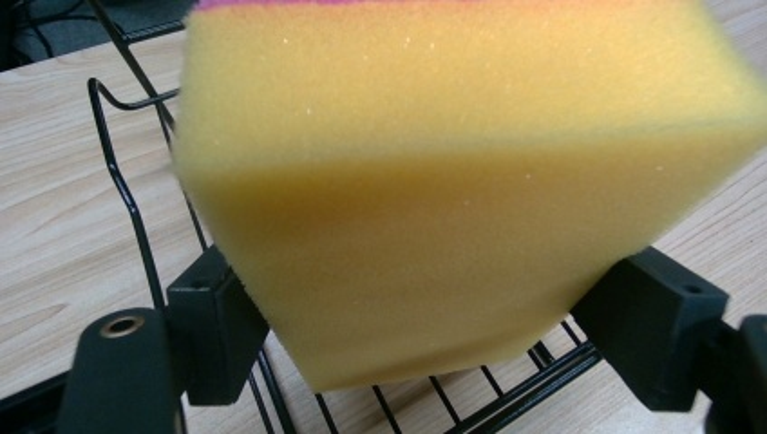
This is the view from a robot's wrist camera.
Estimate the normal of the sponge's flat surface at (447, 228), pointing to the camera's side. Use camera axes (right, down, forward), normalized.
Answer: (0.15, 0.82, -0.56)
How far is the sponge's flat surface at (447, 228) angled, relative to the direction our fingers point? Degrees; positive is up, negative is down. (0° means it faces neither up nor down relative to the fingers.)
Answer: -38
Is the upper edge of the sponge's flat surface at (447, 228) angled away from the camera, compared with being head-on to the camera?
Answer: no
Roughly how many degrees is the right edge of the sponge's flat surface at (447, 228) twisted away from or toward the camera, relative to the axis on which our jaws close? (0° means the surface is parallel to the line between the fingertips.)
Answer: 9° away
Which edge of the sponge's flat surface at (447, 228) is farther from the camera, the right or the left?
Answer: right
